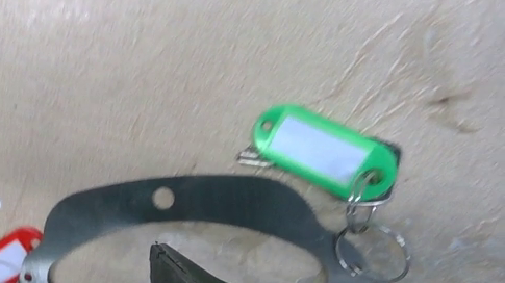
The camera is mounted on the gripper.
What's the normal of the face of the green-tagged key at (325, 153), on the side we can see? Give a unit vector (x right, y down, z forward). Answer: [0.04, 0.12, -0.99]
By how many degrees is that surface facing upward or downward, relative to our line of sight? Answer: Downward by 8 degrees.
